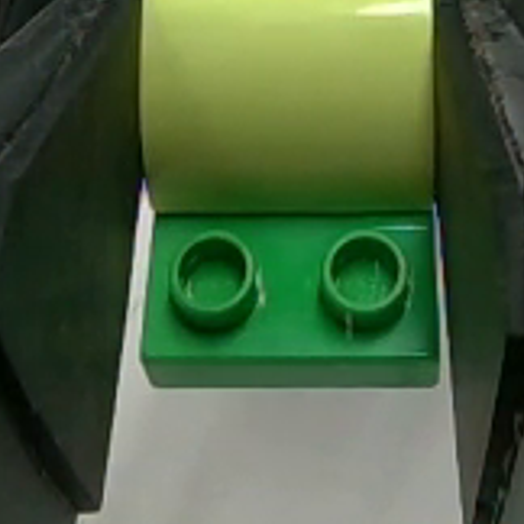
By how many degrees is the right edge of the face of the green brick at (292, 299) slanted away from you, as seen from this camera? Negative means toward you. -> -4
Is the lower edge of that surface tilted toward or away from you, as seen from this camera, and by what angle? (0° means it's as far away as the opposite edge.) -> 21 degrees toward me
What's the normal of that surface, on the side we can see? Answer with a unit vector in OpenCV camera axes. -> x=-0.08, y=-0.38, z=-0.92
